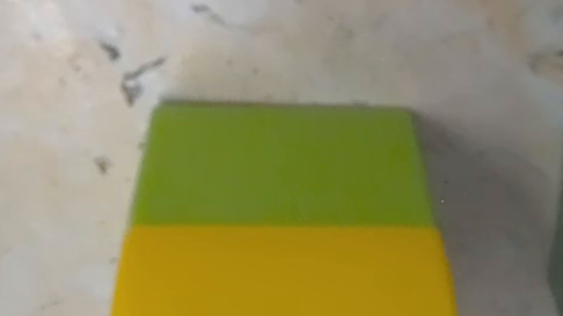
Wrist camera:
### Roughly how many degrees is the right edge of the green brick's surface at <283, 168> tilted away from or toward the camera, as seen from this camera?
0 degrees.

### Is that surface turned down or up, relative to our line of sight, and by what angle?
42 degrees up.

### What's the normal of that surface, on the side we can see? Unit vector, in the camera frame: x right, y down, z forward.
[0.00, -0.68, -0.73]

